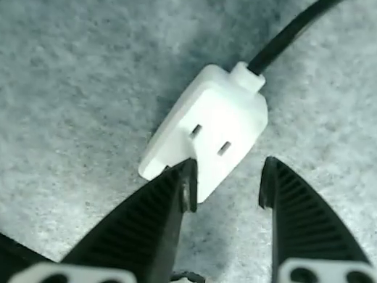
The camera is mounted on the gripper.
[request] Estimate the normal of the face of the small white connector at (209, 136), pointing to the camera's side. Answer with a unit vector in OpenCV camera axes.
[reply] (-0.17, 0.58, -0.80)
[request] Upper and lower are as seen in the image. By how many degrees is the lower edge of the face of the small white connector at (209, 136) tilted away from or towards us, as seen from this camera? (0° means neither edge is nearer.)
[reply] away by 35°
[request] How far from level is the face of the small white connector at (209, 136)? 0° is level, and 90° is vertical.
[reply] 4°
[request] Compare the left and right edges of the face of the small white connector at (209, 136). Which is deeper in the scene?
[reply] left
